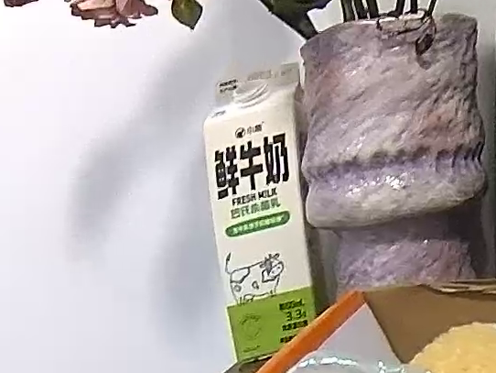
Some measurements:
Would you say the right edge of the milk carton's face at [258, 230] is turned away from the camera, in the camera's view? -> No.
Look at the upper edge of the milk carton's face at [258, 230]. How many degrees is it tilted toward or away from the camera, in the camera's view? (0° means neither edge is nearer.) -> 6 deg toward the camera.
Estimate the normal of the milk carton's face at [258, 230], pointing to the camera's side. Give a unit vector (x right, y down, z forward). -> [-0.25, 0.03, -0.97]
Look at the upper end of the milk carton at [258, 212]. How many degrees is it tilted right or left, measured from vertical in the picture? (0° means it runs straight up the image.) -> 6 deg left.
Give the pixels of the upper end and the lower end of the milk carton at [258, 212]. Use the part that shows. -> [248, 72] and [280, 352]
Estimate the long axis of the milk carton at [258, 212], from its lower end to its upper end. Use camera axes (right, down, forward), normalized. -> [-0.18, -0.98, 0.03]
